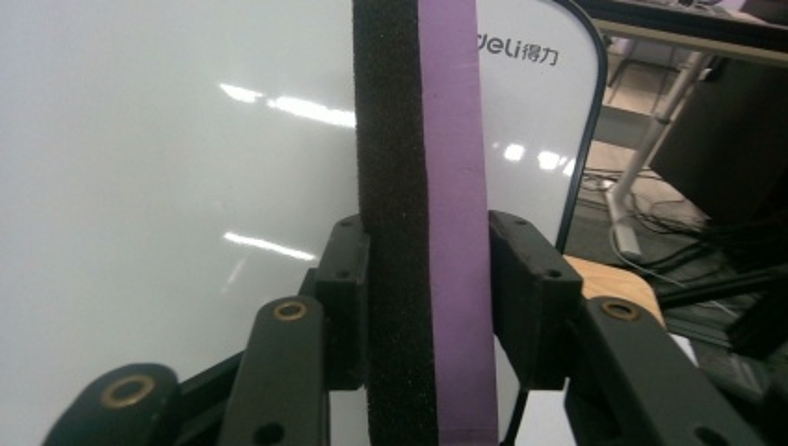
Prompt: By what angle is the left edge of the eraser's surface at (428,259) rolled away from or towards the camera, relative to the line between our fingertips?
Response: 4° away from the camera

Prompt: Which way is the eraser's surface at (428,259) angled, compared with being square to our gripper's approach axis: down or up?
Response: up

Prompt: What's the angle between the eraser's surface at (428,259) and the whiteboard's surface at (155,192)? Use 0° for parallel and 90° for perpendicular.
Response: 4°

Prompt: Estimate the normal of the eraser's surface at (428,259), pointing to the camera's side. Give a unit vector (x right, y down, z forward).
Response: x=-0.06, y=0.01, z=-1.00

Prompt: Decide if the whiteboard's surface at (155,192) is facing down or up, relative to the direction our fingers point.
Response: up

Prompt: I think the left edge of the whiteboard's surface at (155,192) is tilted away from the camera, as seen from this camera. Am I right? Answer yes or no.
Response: yes

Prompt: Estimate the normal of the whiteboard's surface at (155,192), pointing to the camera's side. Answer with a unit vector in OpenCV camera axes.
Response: x=-0.09, y=-0.06, z=-0.99

